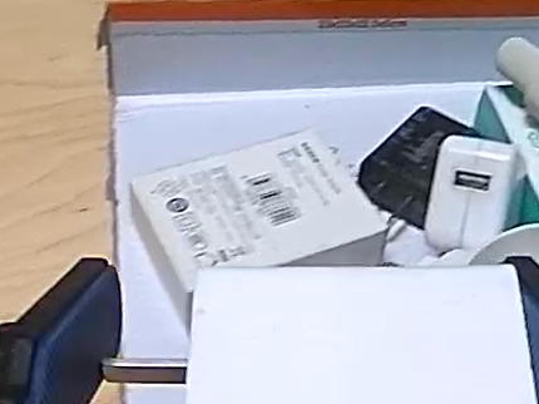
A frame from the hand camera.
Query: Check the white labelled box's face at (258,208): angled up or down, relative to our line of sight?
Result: up
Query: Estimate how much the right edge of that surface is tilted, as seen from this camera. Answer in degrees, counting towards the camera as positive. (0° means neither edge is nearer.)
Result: -3
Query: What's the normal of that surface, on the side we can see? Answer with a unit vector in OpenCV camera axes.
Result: (0.04, -0.71, -0.71)
